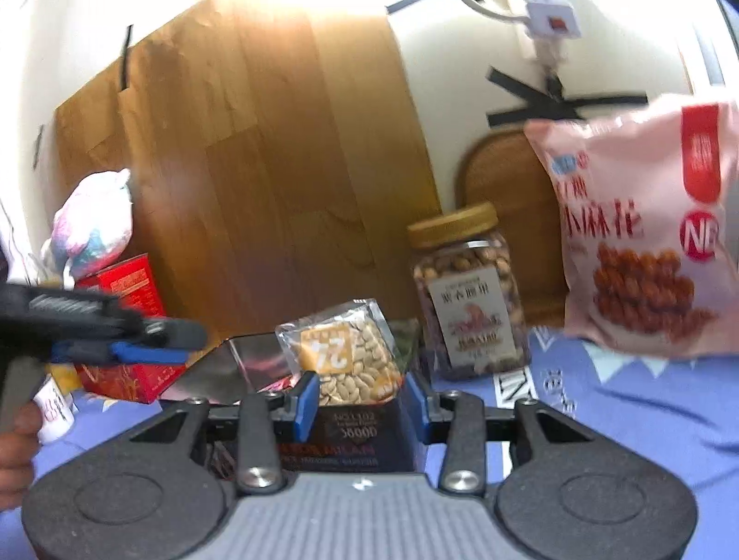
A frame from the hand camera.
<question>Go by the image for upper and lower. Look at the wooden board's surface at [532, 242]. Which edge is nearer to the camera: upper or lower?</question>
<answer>upper</answer>
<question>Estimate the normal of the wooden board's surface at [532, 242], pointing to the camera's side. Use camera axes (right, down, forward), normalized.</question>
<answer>(-0.36, 0.33, -0.87)</answer>
